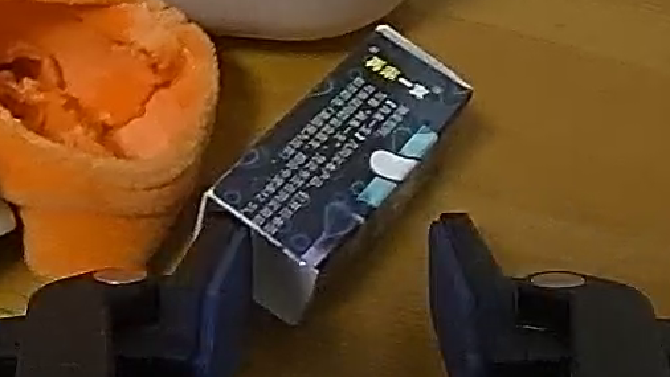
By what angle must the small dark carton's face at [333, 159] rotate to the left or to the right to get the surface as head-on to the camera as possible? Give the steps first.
Normal (right, down, forward): (0.21, -0.51, -0.84)
Result: Turn it to the left by 14 degrees
